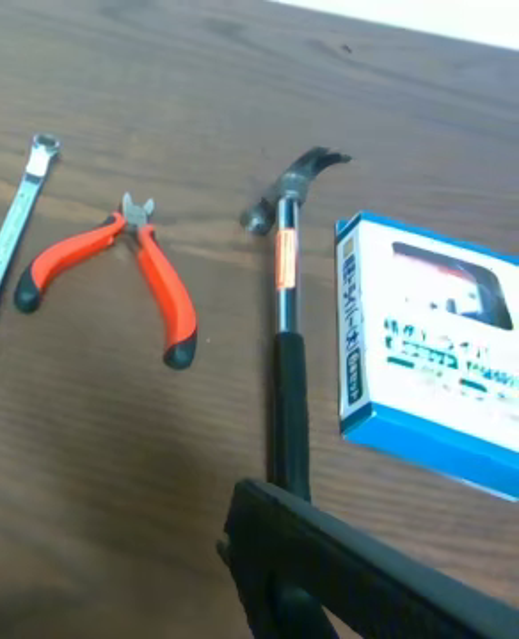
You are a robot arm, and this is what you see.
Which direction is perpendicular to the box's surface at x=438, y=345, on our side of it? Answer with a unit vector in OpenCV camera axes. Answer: (0.42, -0.61, -0.67)
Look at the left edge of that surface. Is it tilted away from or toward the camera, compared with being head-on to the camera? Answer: toward the camera
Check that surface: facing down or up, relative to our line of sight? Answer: up
